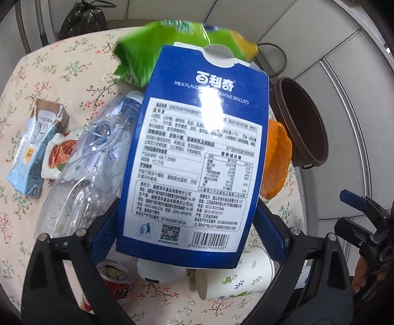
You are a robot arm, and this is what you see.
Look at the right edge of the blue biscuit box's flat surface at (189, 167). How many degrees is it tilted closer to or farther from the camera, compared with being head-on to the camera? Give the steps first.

Normal (right, down, forward): [0.15, -0.03, -0.99]
Result: Farther from the camera by 6 degrees.

